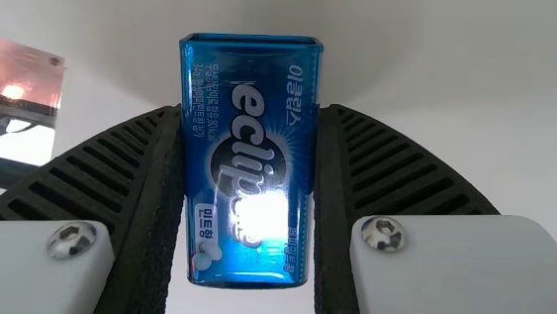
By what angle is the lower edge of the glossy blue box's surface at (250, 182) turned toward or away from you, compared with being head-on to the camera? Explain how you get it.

Normal (right, down, forward): [-0.01, 0.34, -0.94]
Result: 23° away

